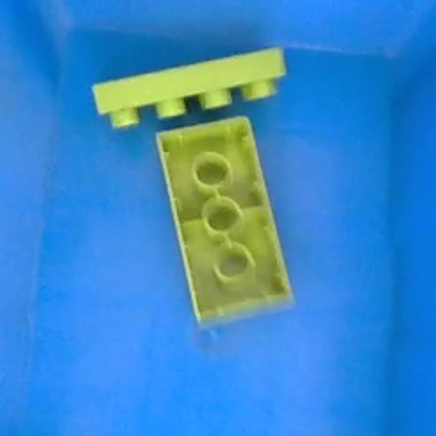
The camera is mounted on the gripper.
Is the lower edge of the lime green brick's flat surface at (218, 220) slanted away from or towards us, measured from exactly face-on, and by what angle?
11 deg towards
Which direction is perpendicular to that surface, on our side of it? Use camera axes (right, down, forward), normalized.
(-0.04, -0.19, -0.98)
